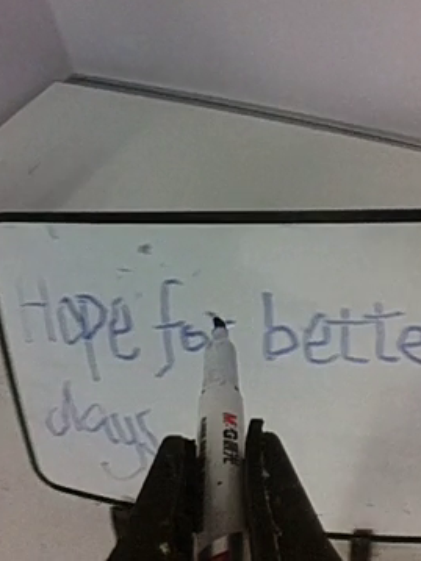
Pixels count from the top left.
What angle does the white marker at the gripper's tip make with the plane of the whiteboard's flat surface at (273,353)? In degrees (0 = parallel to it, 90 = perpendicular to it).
75°.
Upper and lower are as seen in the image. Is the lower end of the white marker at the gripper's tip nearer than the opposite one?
Yes.
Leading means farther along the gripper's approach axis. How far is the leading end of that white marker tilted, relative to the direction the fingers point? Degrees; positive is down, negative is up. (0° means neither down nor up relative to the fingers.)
14
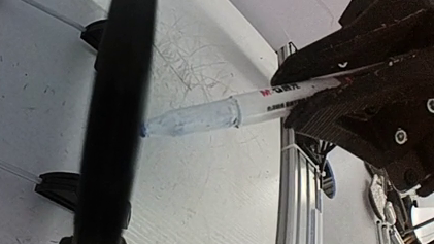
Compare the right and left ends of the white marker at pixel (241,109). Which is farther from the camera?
Right.
